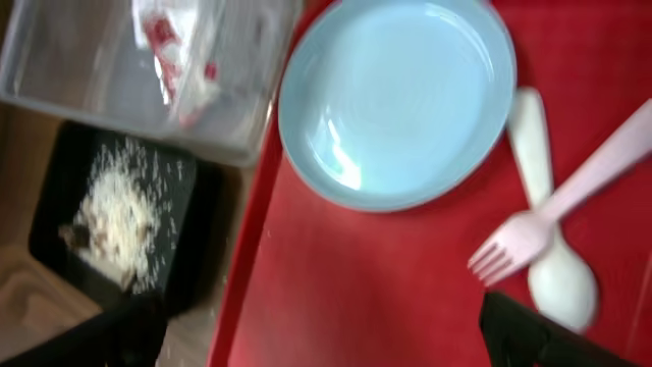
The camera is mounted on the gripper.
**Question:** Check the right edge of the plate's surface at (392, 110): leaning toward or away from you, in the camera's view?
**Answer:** Toward.

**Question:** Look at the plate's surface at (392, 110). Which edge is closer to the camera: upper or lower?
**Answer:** Lower.

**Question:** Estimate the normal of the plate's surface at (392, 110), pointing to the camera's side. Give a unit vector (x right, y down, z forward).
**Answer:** (-0.43, -0.12, -0.90)

